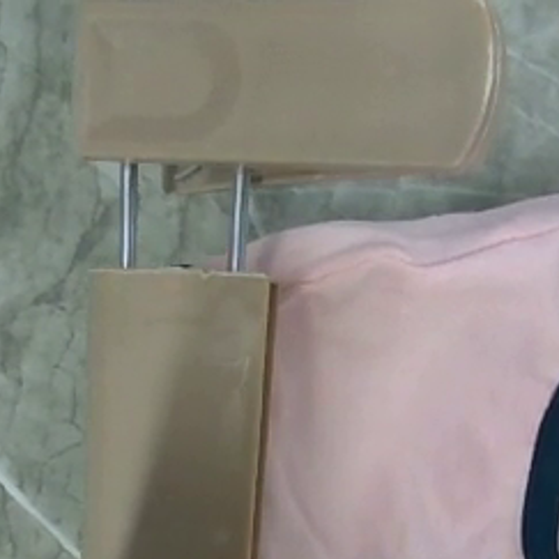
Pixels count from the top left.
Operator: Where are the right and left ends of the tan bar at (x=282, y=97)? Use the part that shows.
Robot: (x=495, y=105) and (x=74, y=90)
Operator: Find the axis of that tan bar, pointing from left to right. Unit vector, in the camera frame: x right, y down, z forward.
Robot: [0.99, 0.07, -0.10]
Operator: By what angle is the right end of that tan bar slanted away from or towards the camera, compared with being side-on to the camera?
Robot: Towards by 6 degrees
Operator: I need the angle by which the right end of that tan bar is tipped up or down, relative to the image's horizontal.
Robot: Down by 2 degrees
